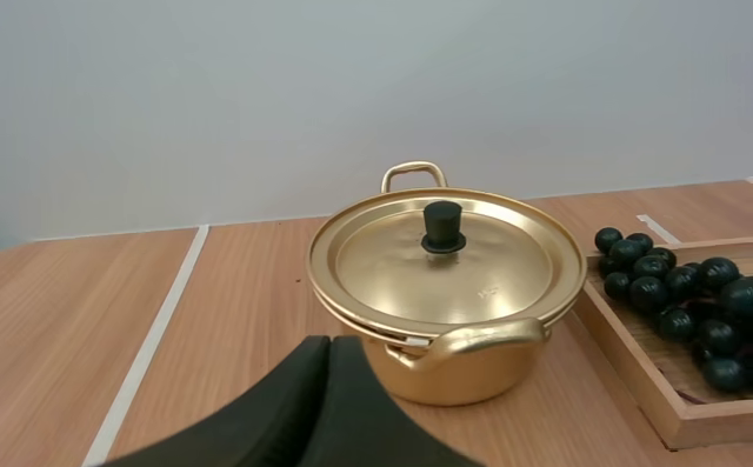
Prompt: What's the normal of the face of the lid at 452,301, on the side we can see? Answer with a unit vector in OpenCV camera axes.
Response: [-0.05, -0.86, -0.51]

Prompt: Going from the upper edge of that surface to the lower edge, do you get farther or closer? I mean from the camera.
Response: Closer

